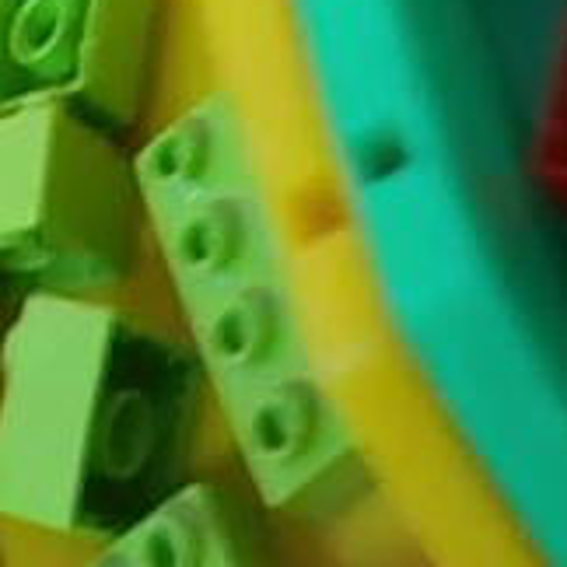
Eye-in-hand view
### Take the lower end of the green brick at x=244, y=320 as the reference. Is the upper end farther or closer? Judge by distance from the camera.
Farther.

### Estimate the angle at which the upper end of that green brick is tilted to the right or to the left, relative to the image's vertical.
To the left by 19°.

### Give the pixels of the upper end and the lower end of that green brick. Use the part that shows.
x=180, y=116 and x=322, y=520

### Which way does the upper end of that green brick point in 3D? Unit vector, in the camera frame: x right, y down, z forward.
(-0.36, -0.83, 0.44)

